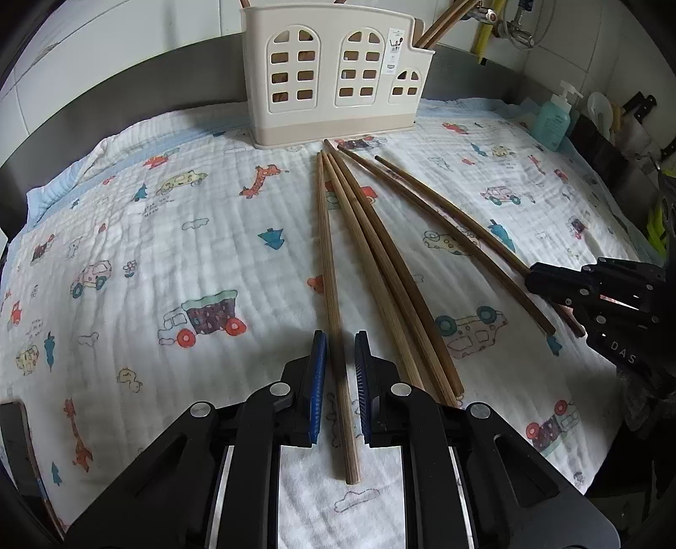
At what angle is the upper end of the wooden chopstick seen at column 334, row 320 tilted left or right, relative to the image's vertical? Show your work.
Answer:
Ends: upper column 317, row 153; lower column 354, row 484
Result: 6° left
